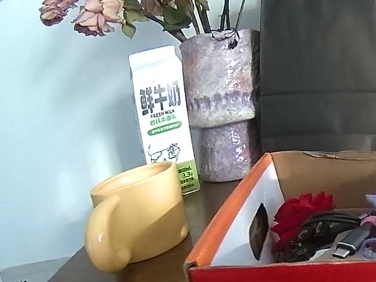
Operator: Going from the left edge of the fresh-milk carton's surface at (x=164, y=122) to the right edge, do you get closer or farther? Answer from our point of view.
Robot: farther
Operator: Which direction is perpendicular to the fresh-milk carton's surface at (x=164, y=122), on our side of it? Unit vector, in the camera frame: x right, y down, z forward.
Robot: x=0.24, y=0.04, z=-0.97
